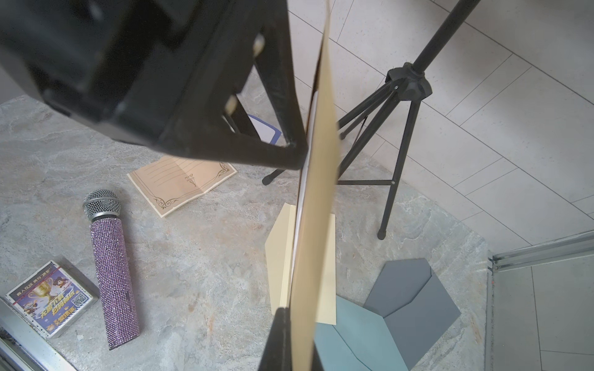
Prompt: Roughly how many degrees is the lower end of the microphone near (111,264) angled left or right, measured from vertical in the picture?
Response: right by 9 deg

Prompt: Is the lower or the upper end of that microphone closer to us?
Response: lower

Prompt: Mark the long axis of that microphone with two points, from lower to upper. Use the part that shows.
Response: (123,343) and (99,189)

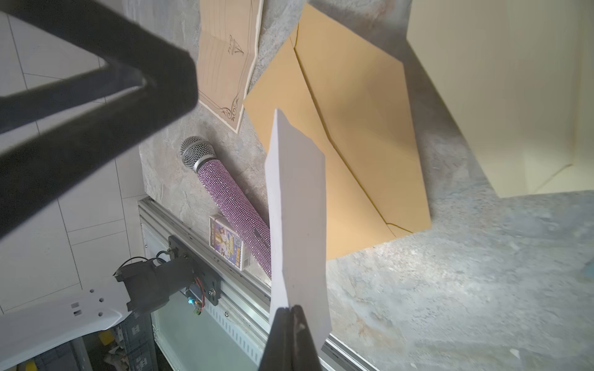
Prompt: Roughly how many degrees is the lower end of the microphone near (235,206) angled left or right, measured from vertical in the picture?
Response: right by 34 deg

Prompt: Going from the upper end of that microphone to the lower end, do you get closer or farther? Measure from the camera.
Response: closer

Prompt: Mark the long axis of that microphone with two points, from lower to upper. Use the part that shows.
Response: (278,271) and (188,137)

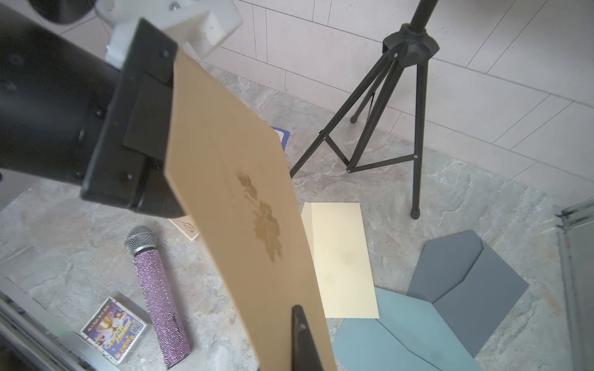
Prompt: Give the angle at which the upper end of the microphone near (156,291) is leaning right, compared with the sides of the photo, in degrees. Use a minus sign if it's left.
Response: -18

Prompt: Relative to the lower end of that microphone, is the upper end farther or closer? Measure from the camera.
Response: farther

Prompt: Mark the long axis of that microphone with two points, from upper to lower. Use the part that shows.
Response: (136,226) and (179,361)

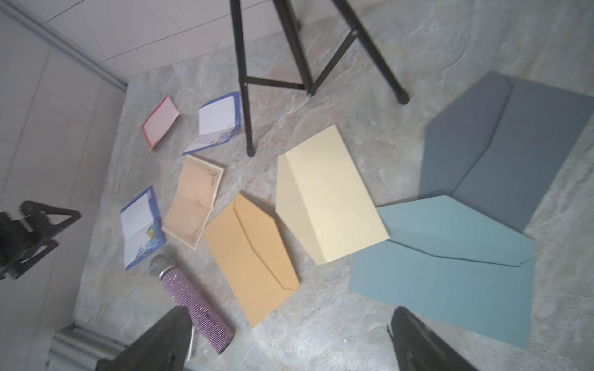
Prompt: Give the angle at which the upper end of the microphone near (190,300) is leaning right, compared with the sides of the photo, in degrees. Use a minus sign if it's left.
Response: -40

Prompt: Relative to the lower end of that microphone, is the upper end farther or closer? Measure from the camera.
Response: farther

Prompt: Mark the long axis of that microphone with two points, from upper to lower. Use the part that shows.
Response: (154,256) and (227,345)

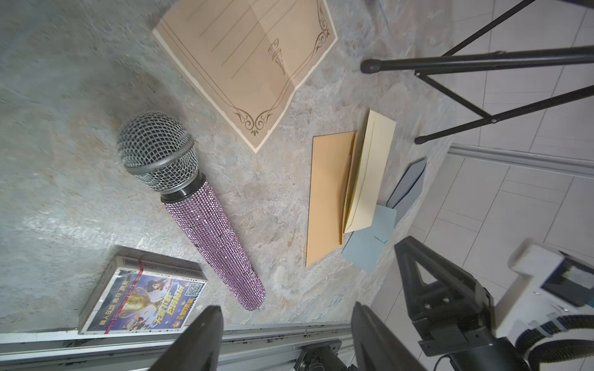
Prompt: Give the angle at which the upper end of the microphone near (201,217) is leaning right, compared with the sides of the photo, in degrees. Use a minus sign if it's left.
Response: -32

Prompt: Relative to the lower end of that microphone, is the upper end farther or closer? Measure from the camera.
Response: closer

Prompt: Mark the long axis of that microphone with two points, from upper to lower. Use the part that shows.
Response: (136,115) and (258,307)

